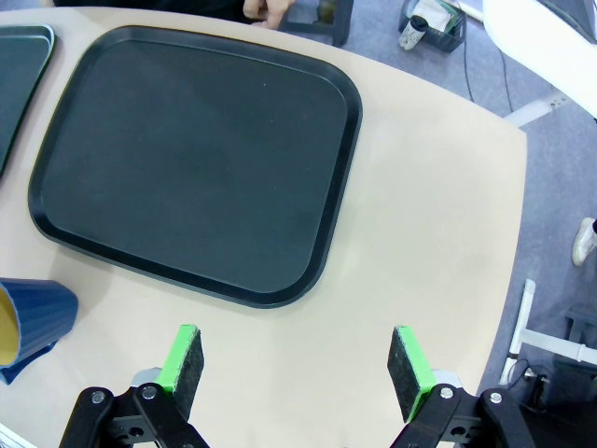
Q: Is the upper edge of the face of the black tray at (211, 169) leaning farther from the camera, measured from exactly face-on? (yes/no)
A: Yes
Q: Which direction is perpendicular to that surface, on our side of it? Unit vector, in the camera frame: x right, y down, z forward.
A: [0.09, -0.08, -0.99]
